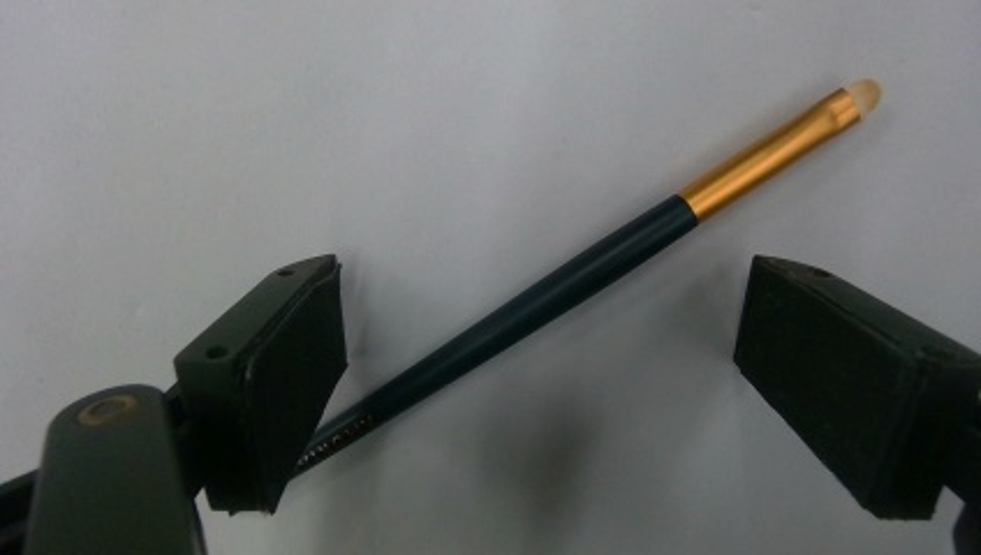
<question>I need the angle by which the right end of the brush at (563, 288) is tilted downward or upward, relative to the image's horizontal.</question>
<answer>33° up</answer>
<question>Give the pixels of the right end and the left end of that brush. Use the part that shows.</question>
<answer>(876, 86) and (291, 463)</answer>
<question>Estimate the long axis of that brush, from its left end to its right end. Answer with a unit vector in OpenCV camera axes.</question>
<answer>x=0.83, y=-0.55, z=-0.11</answer>
